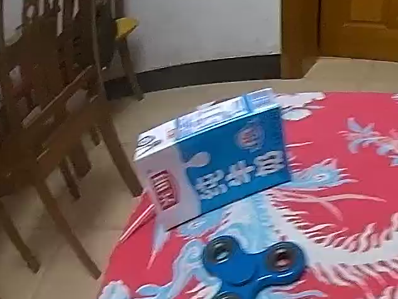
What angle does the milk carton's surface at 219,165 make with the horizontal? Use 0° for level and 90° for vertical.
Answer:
89°.
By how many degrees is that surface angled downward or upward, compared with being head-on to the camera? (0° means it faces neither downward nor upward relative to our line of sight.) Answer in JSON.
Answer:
{"direction": "down", "degrees": 29}
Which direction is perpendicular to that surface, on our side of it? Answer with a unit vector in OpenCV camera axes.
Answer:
x=0.08, y=0.45, z=-0.89
